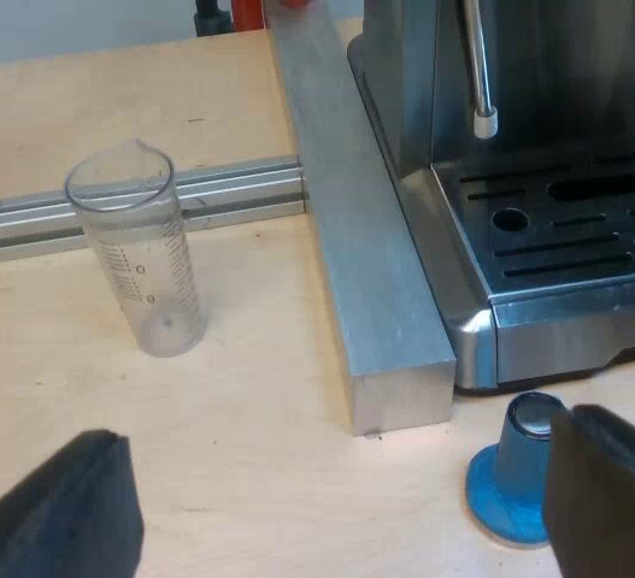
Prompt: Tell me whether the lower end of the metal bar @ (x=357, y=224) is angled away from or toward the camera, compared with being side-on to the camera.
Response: Toward

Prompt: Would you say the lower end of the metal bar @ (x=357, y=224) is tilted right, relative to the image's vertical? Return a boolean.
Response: True

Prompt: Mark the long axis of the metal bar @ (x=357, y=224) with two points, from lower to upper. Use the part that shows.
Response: (x=415, y=428) and (x=296, y=5)

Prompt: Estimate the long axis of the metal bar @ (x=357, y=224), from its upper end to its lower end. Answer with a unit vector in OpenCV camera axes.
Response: (0.14, 0.69, -0.71)

